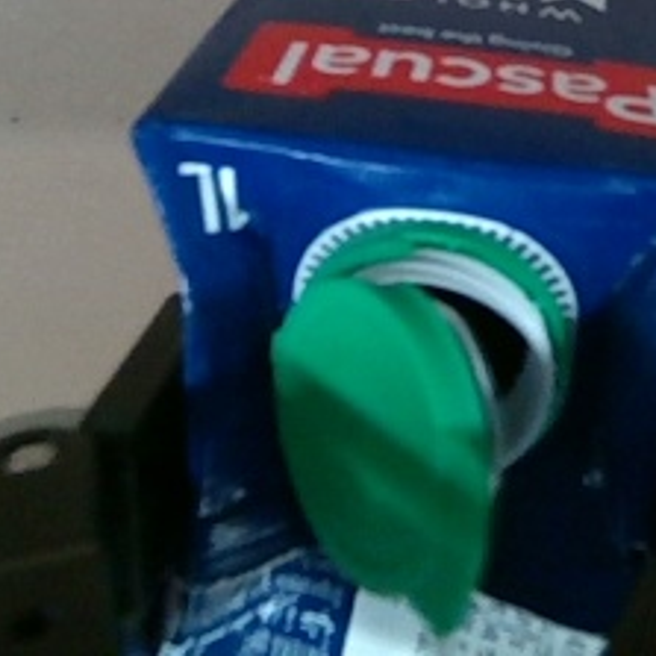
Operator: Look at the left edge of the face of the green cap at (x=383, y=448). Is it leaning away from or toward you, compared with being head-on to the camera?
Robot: Away from me.
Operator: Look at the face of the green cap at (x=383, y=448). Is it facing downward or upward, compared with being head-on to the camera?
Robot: Downward.
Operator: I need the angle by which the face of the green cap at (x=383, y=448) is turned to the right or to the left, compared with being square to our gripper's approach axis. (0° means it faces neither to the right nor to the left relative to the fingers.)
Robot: To the left by 23 deg.
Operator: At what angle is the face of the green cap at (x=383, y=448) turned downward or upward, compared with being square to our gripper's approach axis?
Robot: Downward by 4 deg.
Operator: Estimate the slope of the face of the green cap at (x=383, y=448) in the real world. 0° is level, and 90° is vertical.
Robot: 23 deg.
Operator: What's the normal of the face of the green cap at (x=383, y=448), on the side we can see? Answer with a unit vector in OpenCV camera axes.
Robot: [-0.52, 0.41, -0.75]
